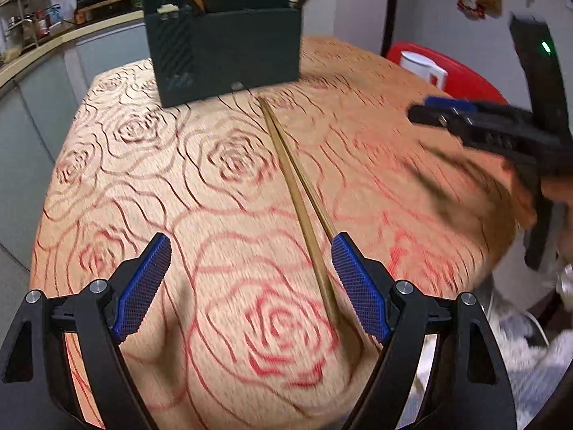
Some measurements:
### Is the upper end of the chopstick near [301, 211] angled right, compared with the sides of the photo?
no

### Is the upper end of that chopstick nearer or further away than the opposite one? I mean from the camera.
further away

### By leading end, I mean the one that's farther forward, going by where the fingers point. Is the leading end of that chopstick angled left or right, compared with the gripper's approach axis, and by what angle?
8° left

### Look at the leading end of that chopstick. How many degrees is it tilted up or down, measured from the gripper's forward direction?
27° up

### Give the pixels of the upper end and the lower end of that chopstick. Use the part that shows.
[260, 97] and [336, 325]

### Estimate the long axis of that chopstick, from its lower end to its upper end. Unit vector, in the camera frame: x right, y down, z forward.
(-0.23, -0.78, 0.58)

